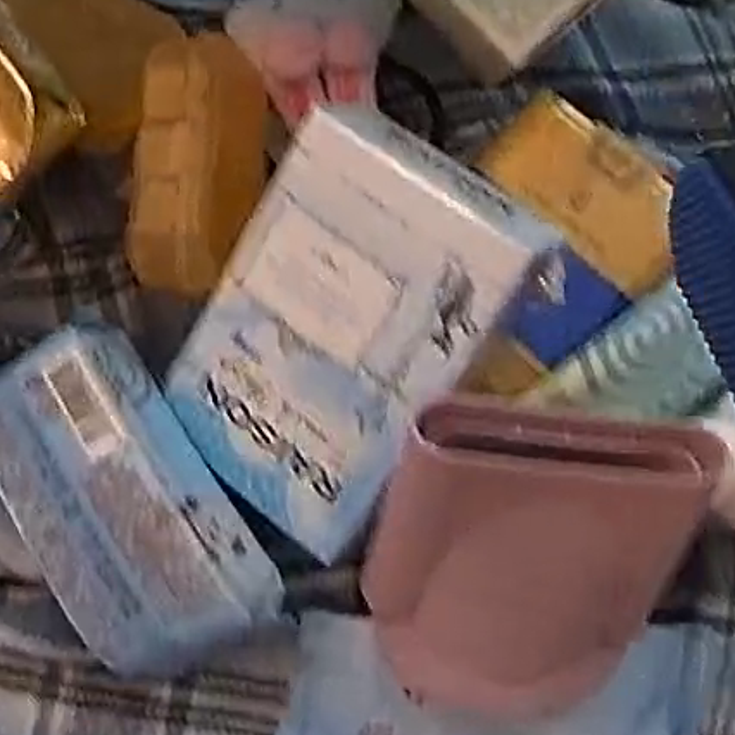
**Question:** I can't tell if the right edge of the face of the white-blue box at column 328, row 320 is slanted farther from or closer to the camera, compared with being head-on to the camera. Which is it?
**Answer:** Closer

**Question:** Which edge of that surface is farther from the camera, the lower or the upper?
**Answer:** Lower

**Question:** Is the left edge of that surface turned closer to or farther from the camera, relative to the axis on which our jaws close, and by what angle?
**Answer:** Farther by 33 deg

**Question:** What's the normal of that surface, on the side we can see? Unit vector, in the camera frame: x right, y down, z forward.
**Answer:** [-0.49, 0.21, -0.85]

